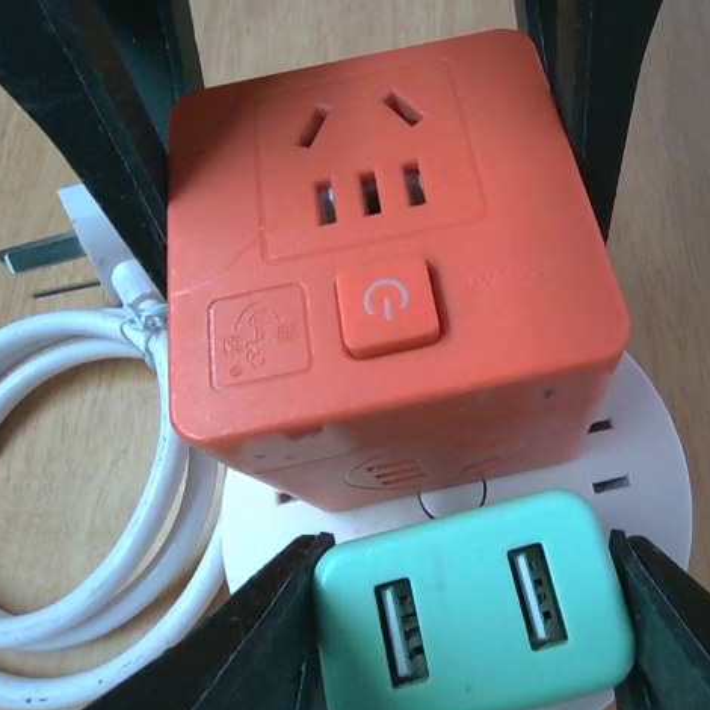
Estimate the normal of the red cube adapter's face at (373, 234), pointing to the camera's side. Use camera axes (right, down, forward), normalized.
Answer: (-0.24, -0.37, -0.90)
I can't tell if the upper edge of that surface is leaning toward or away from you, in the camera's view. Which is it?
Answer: Away from me
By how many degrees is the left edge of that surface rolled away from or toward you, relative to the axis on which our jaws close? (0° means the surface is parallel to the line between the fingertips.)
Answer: 3° away from me
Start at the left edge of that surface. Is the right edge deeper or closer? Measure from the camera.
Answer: Closer
